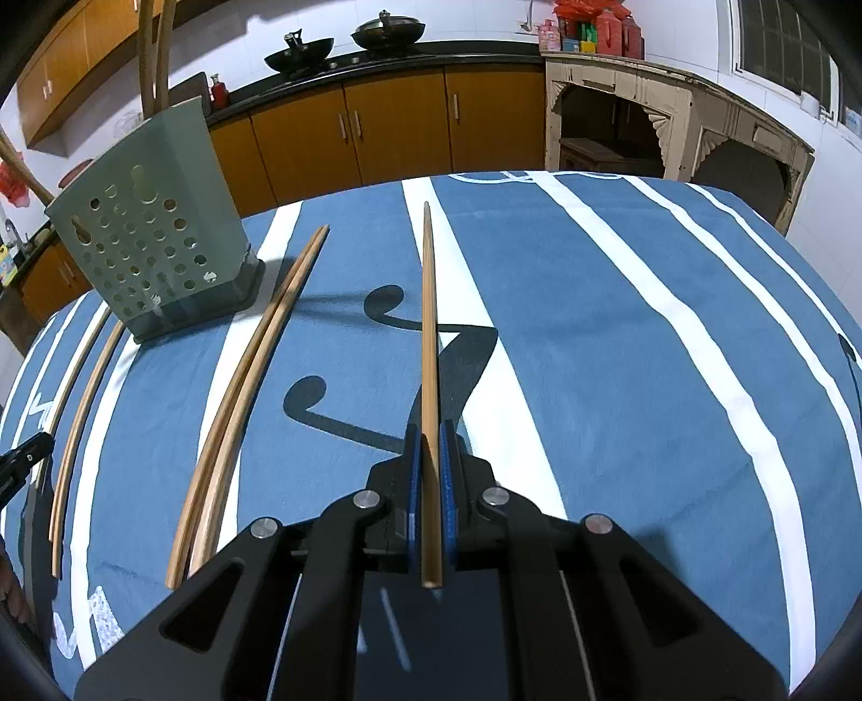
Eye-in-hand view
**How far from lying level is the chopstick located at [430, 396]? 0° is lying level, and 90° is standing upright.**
0 degrees

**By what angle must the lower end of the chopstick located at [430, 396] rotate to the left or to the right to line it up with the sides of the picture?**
turn it to the left by 1 degree

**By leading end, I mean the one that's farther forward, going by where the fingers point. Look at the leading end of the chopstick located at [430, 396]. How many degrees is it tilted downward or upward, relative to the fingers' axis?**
upward by 35 degrees

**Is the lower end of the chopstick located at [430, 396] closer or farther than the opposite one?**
closer

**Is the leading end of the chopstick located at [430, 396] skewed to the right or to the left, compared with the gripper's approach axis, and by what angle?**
to the left by 1 degree

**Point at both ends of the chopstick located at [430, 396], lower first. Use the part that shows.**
[432, 588] and [427, 201]

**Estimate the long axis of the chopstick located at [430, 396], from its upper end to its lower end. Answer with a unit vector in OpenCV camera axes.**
x=0.01, y=0.76, z=-0.65

